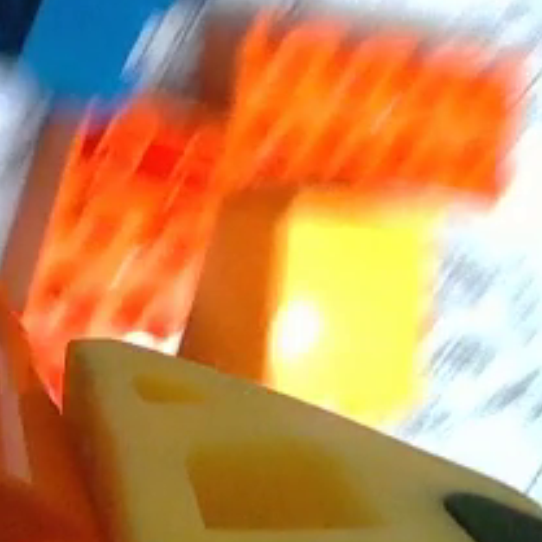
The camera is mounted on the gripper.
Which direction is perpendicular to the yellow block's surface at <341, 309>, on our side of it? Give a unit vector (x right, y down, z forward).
x=0.53, y=0.19, z=-0.82
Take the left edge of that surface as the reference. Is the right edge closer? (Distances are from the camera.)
No.
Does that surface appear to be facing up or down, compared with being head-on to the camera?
Down.
